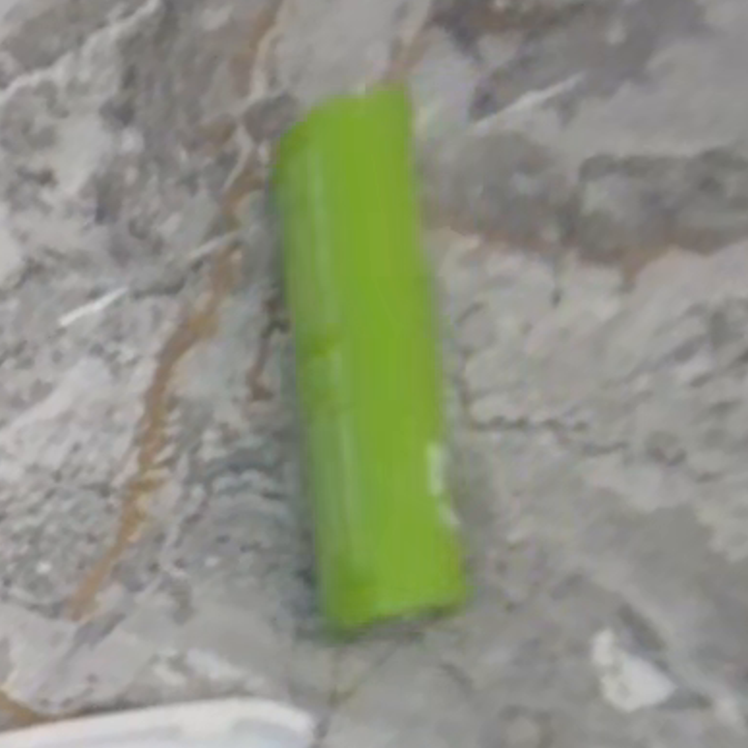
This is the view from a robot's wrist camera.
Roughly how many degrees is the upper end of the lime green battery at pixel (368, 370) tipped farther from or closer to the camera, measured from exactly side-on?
22 degrees farther from the camera
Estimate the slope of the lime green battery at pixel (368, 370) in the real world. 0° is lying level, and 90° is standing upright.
1 degree
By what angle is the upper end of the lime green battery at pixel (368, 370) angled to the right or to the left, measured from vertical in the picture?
5 degrees to the left
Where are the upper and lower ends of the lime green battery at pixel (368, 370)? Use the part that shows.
(345, 94) and (389, 622)
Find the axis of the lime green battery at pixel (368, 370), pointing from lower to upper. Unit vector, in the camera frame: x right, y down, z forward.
x=-0.18, y=-0.91, z=0.36
